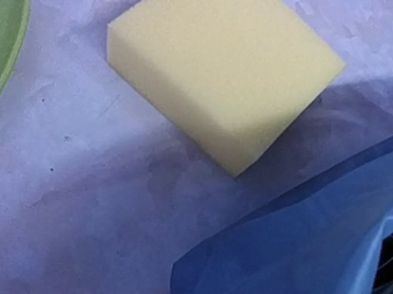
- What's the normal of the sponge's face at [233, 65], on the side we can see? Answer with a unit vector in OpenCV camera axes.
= x=0.19, y=-0.32, z=-0.93
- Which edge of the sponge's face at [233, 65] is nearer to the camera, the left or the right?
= Left
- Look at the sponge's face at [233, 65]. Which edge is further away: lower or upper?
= Upper
